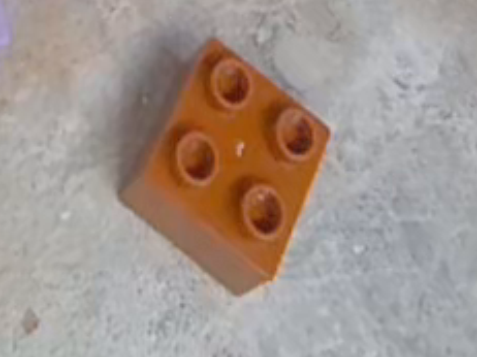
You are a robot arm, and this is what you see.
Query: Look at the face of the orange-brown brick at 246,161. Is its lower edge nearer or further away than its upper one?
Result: nearer
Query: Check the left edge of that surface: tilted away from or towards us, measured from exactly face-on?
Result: towards
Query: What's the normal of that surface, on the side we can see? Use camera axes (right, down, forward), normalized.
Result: (0.26, -0.20, -0.95)
